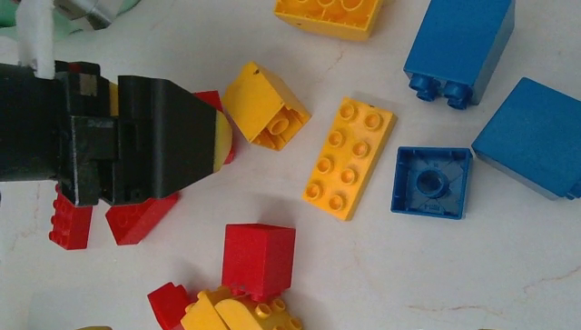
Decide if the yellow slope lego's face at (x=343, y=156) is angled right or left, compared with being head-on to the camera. left
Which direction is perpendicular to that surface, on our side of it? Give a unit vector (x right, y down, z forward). (-0.52, -0.13, -0.85)
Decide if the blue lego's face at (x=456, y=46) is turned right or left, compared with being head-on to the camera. left
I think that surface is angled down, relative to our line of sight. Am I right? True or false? false
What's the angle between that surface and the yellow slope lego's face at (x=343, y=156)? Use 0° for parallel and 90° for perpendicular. 1°
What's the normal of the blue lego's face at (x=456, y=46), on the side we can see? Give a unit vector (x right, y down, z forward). (-0.53, -0.12, -0.84)
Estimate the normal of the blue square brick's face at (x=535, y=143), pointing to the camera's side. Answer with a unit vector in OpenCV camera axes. (-0.52, -0.11, -0.85)
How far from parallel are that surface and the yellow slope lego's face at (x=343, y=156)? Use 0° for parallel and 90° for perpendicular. 1°
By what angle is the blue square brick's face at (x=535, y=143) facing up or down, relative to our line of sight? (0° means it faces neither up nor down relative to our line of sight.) up by 9°
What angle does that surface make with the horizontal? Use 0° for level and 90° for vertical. 1°
